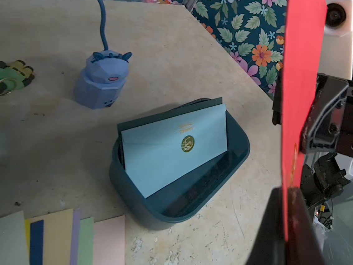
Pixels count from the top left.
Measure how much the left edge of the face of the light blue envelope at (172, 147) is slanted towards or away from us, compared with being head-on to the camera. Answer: 40° towards us
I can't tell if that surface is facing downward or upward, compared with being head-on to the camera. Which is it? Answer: downward
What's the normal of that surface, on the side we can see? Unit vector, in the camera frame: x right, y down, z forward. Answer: [0.63, 0.21, -0.74]
